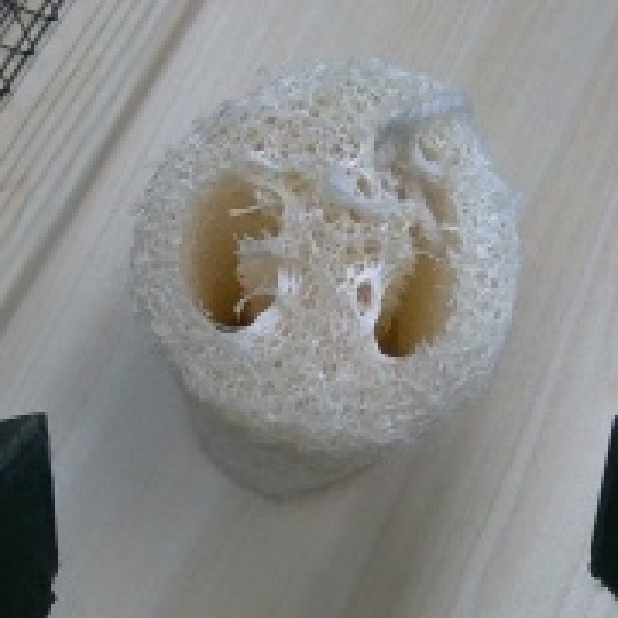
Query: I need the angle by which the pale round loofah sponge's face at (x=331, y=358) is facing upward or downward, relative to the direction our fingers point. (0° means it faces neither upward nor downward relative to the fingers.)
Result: 20° up.
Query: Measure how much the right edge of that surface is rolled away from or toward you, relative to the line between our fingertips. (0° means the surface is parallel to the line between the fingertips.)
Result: 8° toward.
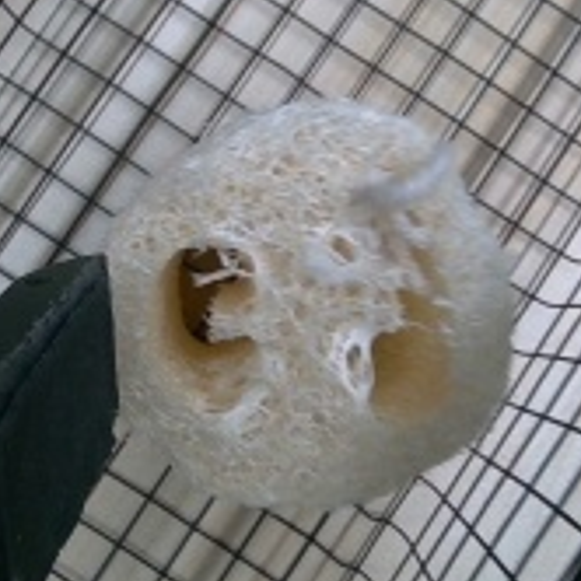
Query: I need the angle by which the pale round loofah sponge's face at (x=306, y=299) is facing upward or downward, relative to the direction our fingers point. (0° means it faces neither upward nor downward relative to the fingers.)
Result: 5° up.
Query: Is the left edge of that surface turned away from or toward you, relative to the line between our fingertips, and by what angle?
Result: 2° away.
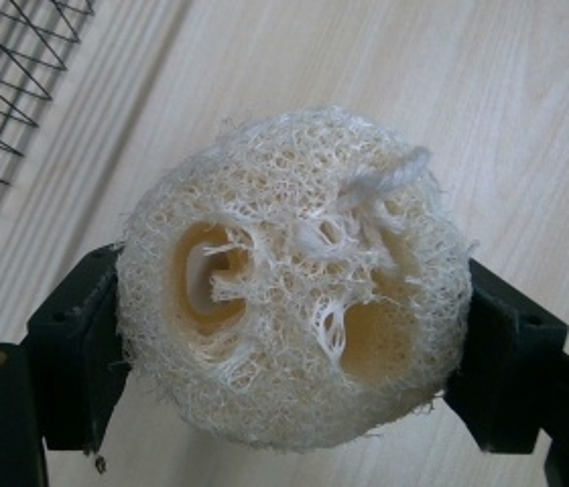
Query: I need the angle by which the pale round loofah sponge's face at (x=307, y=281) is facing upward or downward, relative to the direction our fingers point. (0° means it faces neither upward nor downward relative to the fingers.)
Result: 18° up.
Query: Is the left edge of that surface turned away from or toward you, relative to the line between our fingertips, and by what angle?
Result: 1° away.
